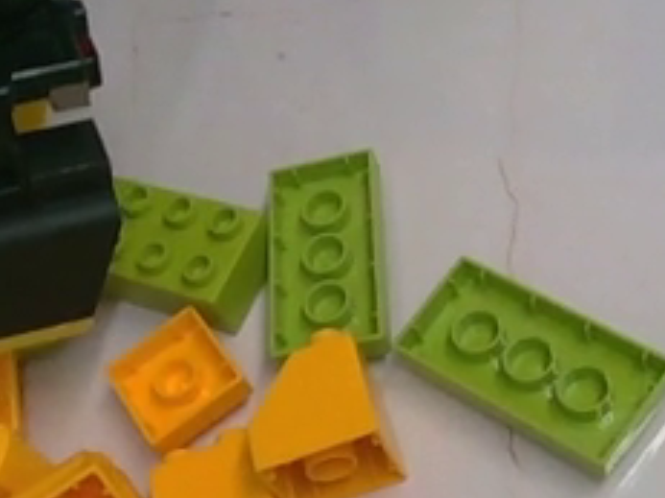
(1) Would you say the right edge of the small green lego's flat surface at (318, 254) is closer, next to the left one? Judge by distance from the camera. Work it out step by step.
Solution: Normal (right, down, forward): [-0.31, -0.54, -0.78]
Result: Yes.
